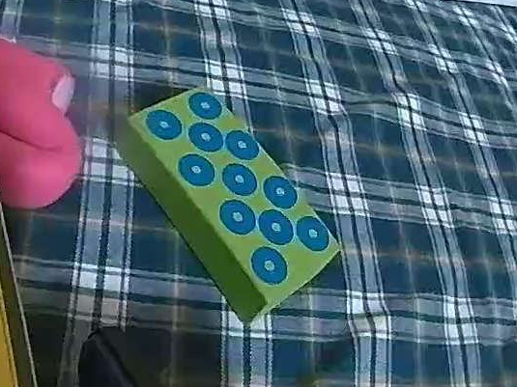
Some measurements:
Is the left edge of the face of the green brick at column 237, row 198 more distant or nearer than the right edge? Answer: Nearer
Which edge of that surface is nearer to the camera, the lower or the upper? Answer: Lower
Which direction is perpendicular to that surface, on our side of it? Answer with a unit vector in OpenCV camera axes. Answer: x=0.36, y=-0.56, z=-0.74
